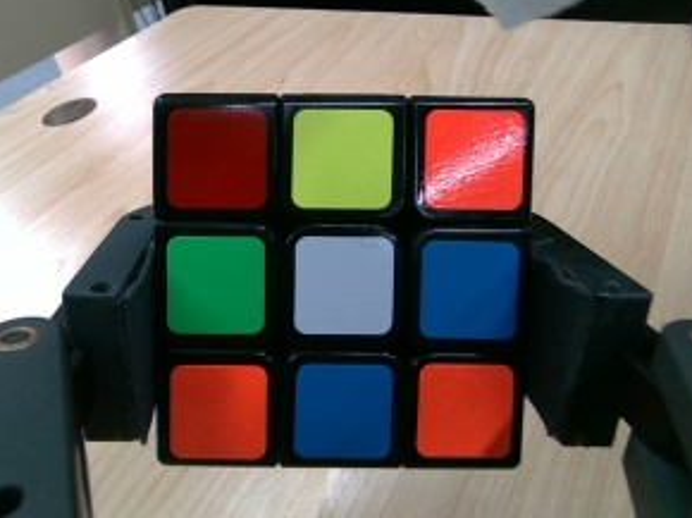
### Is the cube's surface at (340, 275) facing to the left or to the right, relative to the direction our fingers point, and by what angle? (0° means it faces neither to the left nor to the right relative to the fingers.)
to the left by 1 degree

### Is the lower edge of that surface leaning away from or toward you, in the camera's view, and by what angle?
away from me by 8 degrees

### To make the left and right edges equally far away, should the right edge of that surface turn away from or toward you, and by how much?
turn it toward me by 6 degrees

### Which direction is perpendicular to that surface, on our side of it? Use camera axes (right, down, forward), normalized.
[0.12, 0.11, -0.99]

